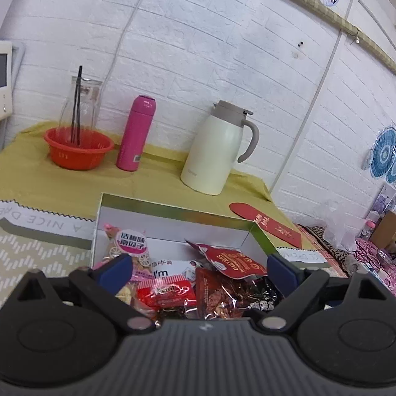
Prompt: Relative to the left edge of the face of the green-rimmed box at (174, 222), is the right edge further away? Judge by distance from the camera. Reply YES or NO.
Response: YES

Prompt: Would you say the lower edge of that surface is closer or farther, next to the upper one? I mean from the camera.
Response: farther

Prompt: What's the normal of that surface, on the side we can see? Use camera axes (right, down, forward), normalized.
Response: (0.26, 0.48, -0.84)

